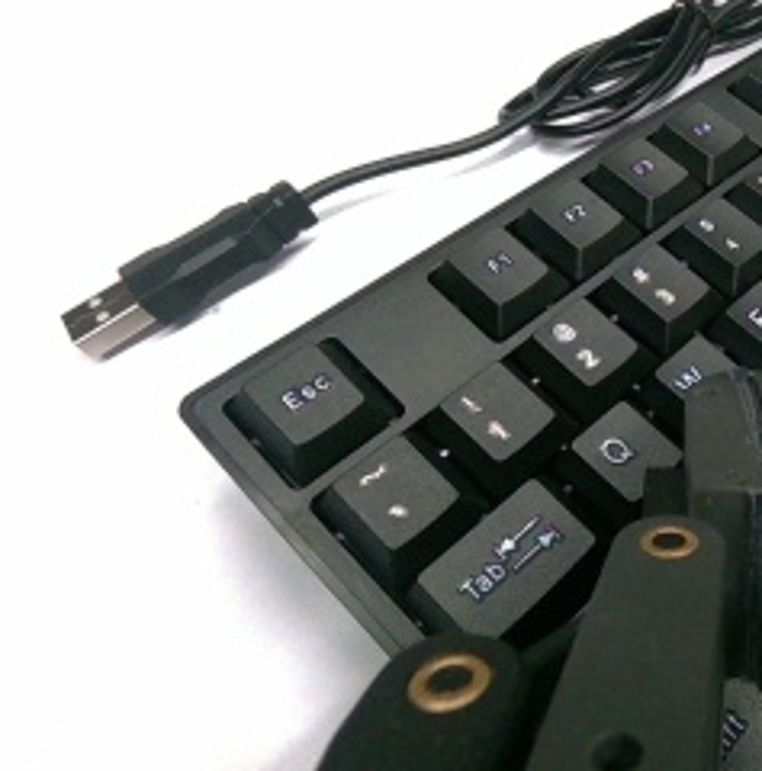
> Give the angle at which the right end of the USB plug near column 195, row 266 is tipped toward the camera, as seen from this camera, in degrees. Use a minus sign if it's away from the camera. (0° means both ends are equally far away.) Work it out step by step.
Ends: right column 299, row 198; left column 77, row 343
Axis, left to right (right, down, forward): [0.75, -0.66, 0.08]
Result: -1
